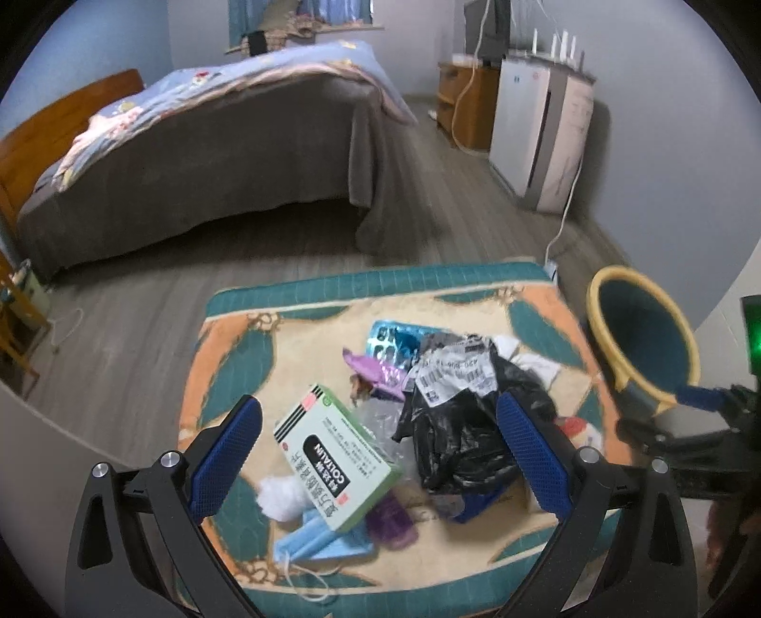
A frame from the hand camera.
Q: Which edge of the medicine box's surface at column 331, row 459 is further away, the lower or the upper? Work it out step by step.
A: Normal (right, down, forward): [-0.53, -0.58, -0.62]
Result: The upper edge
